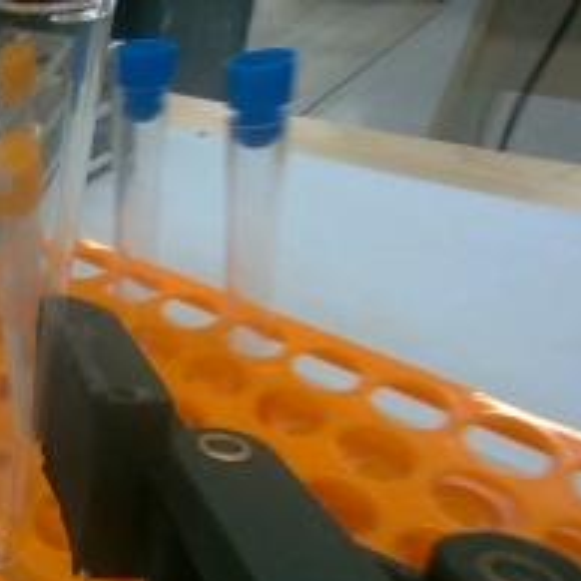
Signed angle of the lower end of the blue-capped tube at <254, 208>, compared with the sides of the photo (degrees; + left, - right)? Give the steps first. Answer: Ends: lower <244, 354>; upper <265, 48>
Result: 4
